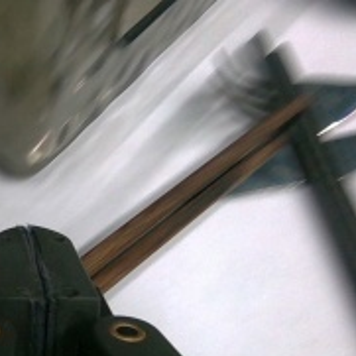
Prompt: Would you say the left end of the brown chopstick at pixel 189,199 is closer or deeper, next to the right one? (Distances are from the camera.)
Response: Closer

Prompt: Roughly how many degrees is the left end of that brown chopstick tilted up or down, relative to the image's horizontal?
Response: 38° down

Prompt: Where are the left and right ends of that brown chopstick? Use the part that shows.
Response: 90,277 and 311,102

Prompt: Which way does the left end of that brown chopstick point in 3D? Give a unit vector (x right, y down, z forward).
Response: (-0.63, 0.52, -0.58)

